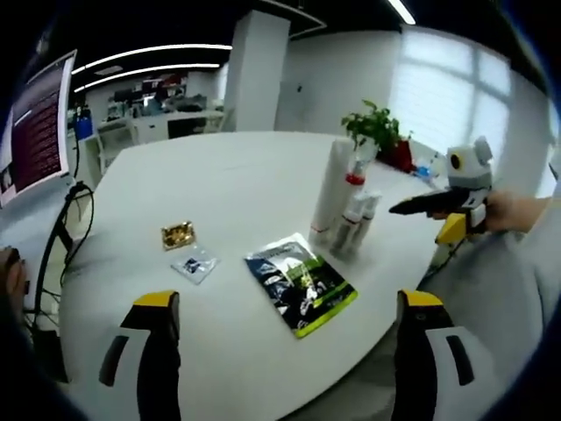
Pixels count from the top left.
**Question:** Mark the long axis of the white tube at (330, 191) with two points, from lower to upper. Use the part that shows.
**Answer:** (315, 244) and (343, 138)

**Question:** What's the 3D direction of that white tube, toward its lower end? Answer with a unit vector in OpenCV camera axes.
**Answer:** x=-0.11, y=0.84, z=0.53

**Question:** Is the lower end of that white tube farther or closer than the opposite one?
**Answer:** Farther

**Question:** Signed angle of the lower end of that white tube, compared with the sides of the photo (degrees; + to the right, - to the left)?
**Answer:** -15

